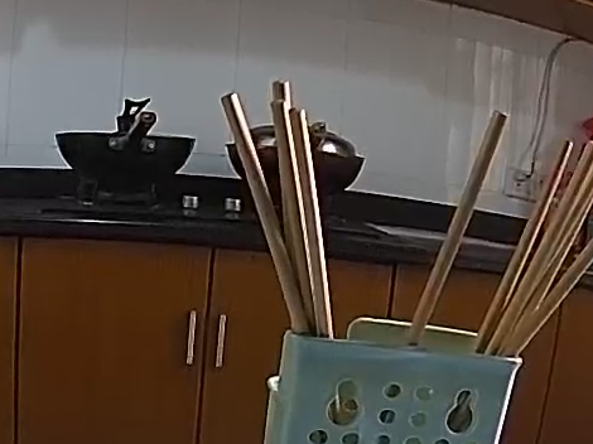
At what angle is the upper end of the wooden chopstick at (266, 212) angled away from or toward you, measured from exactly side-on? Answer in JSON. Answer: {"direction": "toward", "degrees": 13}
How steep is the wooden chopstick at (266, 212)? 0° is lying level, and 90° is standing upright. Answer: 65°
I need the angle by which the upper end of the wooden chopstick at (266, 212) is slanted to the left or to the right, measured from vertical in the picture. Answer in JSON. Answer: {"direction": "left", "degrees": 18}
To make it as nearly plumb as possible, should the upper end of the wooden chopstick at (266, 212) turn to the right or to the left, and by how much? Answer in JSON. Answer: {"turn": "right", "degrees": 23}
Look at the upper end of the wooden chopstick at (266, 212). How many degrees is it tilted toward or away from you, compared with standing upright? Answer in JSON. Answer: {"direction": "toward", "degrees": 13}
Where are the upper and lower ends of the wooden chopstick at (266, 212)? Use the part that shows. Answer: (227, 93) and (302, 332)
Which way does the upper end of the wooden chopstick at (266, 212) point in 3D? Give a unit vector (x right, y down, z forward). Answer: x=-0.27, y=-0.93, z=-0.24
